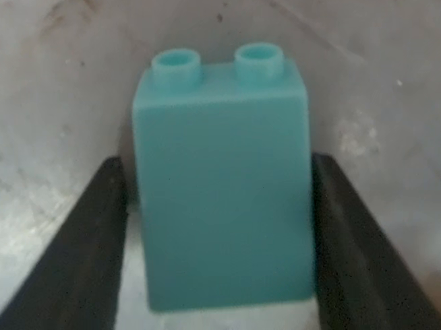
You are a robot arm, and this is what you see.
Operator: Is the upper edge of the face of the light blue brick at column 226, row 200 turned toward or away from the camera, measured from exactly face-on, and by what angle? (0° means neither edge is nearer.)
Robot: toward by 33 degrees
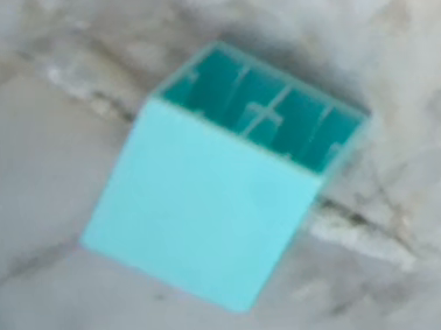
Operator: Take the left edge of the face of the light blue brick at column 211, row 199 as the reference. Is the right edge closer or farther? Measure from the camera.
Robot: closer
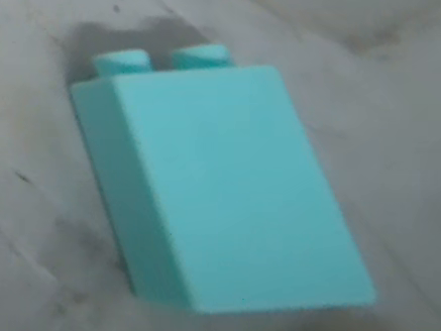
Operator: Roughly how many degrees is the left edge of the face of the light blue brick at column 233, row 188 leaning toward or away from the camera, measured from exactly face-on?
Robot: toward by 38 degrees
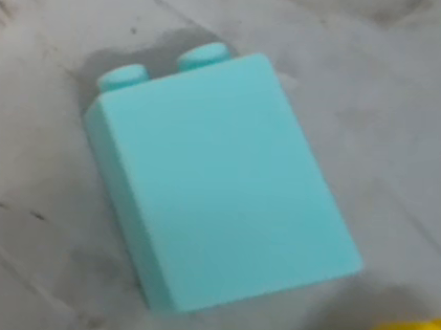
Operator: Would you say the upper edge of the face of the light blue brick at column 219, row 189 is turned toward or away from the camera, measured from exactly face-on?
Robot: away
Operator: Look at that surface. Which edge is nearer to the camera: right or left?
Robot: left
